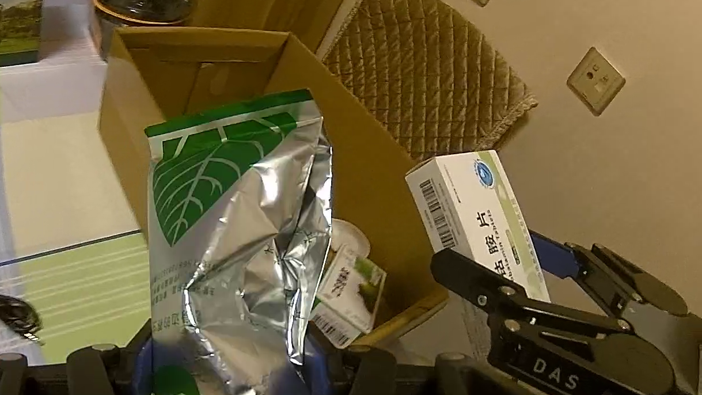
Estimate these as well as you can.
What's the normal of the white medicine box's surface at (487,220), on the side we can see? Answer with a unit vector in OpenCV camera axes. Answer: [0.56, -0.38, -0.73]
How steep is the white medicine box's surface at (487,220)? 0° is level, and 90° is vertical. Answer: 17 degrees.
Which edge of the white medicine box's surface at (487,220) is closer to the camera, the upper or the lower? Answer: The lower edge.
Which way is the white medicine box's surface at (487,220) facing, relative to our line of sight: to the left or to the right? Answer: To the right.
